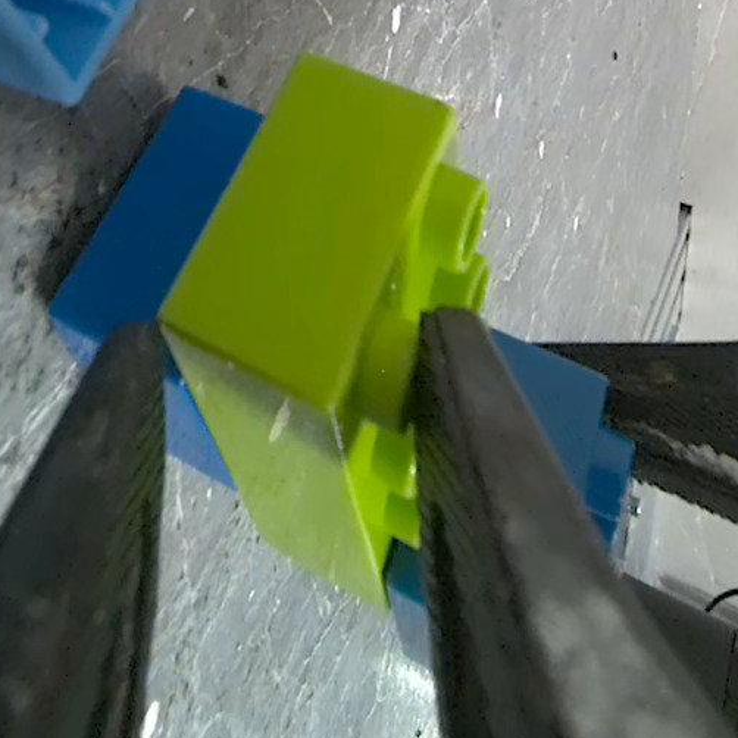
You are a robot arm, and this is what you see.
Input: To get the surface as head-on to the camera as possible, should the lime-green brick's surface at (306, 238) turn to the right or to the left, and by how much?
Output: turn it right by 7 degrees
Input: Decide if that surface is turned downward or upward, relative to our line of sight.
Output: up
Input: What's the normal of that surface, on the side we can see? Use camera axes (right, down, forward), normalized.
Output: (-0.06, -0.29, -0.95)
